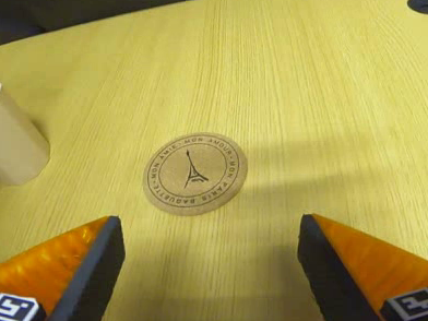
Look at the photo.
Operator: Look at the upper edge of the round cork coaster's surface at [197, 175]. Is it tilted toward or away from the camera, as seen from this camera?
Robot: Away
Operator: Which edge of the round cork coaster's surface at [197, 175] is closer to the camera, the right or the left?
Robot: The right edge
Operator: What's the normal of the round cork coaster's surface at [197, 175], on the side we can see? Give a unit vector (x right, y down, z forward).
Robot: [-0.27, -0.56, -0.78]
